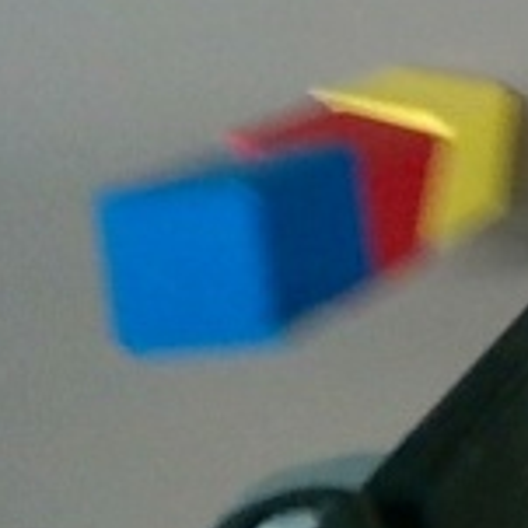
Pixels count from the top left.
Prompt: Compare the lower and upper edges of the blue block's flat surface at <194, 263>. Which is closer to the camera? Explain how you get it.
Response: Normal (right, down, forward): [-0.57, 0.32, -0.76]
Result: The upper edge

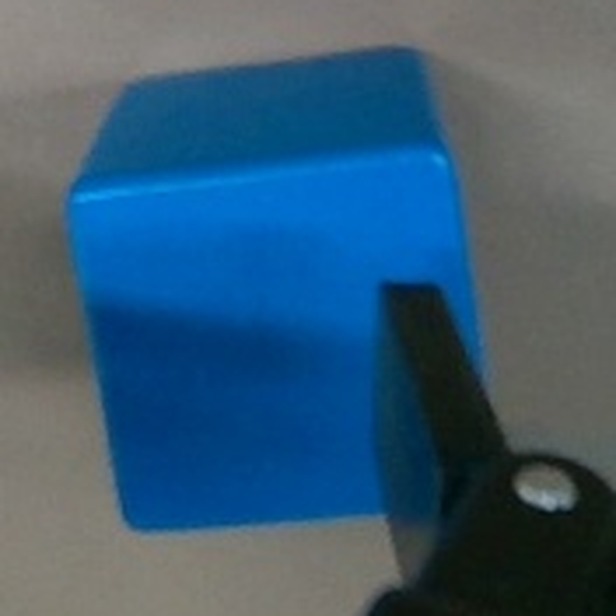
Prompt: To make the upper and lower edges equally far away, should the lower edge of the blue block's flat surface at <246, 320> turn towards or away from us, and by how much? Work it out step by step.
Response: Normal (right, down, forward): [0.01, 0.48, -0.88]
Result: Turn it 29° towards us

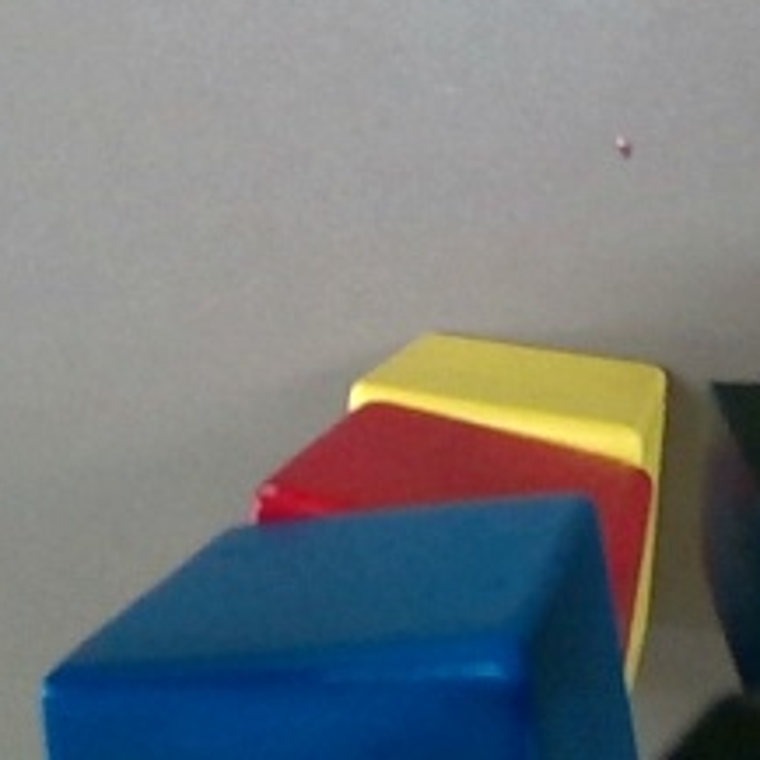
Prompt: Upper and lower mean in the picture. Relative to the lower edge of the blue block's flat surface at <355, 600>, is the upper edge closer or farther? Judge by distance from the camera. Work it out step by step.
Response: Normal (right, down, forward): [-0.12, -0.97, -0.20]
Result: Farther

